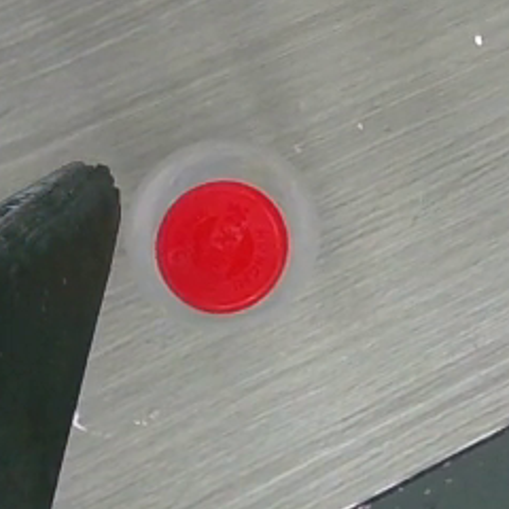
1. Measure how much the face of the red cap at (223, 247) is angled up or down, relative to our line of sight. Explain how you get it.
Normal (right, down, forward): [-0.02, 0.14, -0.99]
Result: 8 degrees down.
